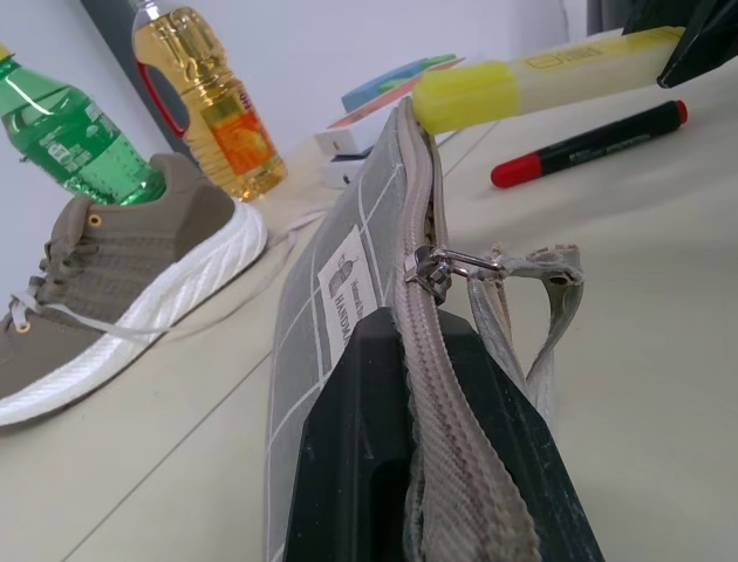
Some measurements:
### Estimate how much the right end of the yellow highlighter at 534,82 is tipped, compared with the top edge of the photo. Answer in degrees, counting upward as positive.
13

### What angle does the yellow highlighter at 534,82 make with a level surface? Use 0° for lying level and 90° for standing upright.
14 deg

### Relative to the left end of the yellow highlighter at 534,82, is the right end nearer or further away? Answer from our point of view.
further away

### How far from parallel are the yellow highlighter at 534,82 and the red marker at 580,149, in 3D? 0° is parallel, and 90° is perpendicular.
24 deg

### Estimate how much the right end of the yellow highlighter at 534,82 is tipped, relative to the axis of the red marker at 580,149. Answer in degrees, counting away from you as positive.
22

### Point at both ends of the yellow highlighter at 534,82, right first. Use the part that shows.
682,49 and 414,109

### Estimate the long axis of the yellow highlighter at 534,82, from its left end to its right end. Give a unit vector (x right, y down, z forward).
(0.96, -0.26, 0.13)

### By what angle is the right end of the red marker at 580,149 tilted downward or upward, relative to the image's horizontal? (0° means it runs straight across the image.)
up by 19 deg

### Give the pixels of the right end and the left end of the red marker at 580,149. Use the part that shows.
687,112 and 492,181

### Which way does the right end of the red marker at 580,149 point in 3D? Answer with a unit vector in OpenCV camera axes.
(0.92, -0.29, -0.28)

